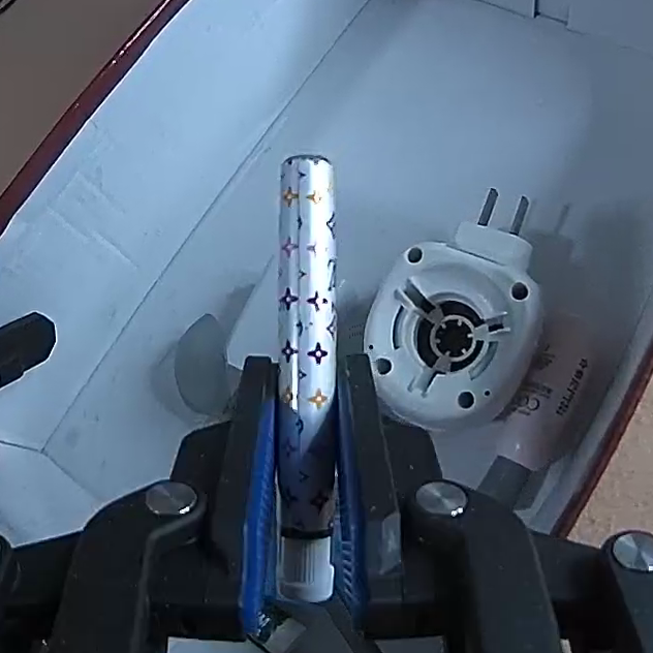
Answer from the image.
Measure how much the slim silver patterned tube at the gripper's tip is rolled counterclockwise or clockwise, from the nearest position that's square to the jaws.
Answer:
CCW by 1 deg.
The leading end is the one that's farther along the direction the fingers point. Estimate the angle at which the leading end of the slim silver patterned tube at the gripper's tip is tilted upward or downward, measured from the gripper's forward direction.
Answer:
Up by 58 deg.
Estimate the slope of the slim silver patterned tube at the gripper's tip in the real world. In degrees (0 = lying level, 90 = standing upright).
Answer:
11 deg.
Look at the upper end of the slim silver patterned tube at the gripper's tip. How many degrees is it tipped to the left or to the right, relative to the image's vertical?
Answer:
Left by 1 deg.
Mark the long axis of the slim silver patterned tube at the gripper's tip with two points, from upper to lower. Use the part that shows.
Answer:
<304, 155> and <309, 602>
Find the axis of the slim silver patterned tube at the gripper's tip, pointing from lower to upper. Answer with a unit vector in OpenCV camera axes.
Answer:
(-0.02, -0.99, 0.11)
